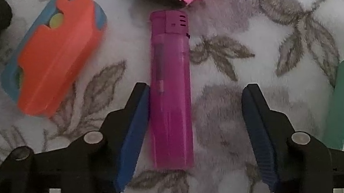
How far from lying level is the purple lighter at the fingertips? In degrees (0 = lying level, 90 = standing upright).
2 degrees.
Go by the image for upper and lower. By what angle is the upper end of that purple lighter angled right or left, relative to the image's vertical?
Left by 1 degree.
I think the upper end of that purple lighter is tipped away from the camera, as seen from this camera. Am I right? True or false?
True.
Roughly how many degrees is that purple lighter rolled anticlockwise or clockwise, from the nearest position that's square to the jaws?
Anticlockwise by 3 degrees.
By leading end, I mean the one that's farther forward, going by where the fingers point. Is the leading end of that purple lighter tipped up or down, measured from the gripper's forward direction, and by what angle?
Up by 52 degrees.
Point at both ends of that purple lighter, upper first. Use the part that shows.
<170, 10> and <174, 169>
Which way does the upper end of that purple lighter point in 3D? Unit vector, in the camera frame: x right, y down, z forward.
x=-0.02, y=-0.99, z=0.12
